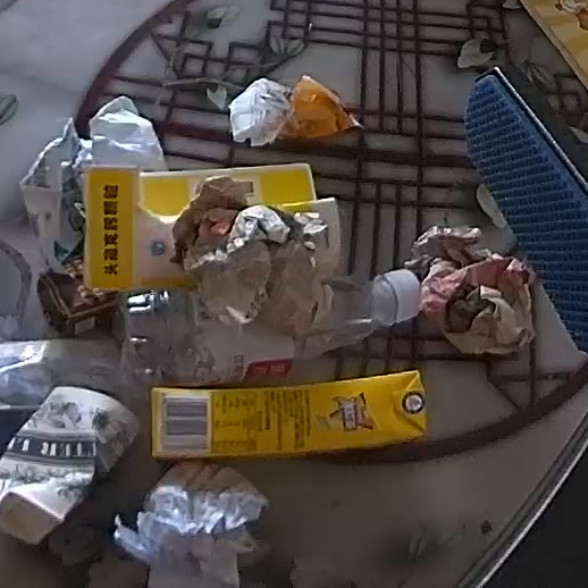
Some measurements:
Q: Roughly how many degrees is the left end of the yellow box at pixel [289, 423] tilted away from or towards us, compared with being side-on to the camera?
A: 8 degrees towards.
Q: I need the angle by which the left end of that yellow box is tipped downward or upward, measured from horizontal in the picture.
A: 5 degrees down.
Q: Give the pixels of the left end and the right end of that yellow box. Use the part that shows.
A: [152, 428] and [425, 404]
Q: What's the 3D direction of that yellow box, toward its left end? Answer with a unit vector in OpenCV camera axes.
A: [-0.99, 0.06, -0.14]
